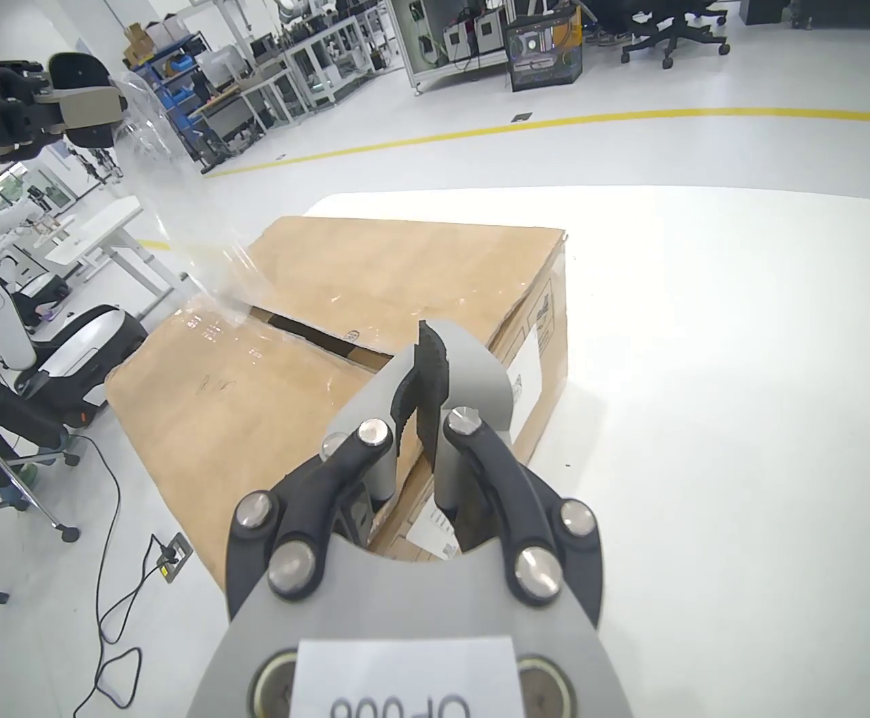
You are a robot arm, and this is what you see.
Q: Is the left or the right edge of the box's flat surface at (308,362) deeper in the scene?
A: Left
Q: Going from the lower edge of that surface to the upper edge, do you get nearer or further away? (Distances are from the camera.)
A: Further away
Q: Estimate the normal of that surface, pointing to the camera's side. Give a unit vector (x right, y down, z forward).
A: (-0.31, -0.53, -0.79)
